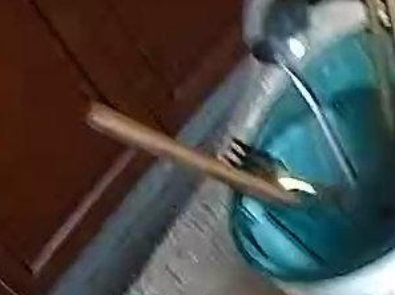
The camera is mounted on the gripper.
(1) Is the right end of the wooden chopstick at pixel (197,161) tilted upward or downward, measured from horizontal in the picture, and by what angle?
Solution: 23° down.
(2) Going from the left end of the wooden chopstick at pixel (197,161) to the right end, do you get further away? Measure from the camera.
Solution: Yes.
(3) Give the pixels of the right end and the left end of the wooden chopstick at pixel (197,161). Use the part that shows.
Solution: (309,207) and (87,112)
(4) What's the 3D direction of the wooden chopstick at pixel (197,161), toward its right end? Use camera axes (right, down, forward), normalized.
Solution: x=0.86, y=0.35, z=0.37
